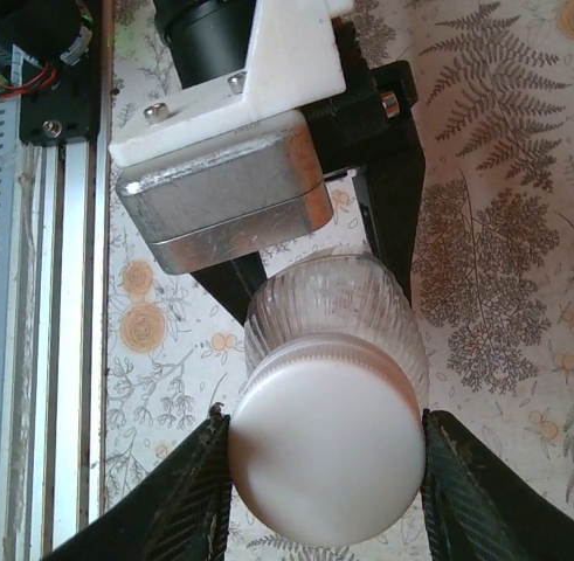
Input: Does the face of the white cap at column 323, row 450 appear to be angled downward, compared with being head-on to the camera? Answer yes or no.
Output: yes
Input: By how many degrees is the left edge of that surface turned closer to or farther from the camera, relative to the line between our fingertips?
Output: farther by 3°
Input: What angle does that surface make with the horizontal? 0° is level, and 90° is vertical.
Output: 16°
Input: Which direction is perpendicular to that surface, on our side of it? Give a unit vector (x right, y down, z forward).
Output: (-0.12, 0.11, -0.99)
